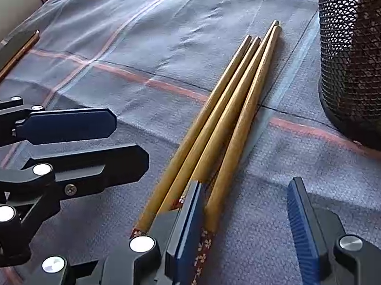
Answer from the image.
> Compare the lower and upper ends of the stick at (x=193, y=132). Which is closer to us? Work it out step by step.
Ends: upper (x=251, y=36); lower (x=138, y=230)
Axis, lower to upper (right, down, forward): (0.45, -0.79, 0.42)
Result: lower
